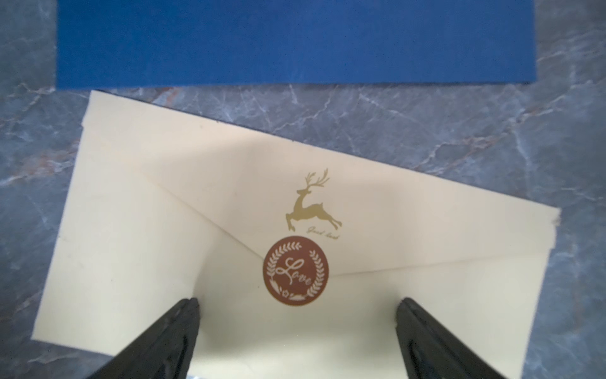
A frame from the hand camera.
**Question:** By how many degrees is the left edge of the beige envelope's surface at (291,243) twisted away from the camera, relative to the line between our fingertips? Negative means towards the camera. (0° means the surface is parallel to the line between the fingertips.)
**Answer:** 0

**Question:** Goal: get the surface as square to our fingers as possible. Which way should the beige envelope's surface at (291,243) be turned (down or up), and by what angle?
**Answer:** Turn it 26 degrees down

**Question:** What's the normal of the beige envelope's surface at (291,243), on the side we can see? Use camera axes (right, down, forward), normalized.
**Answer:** [0.02, 0.00, -1.00]

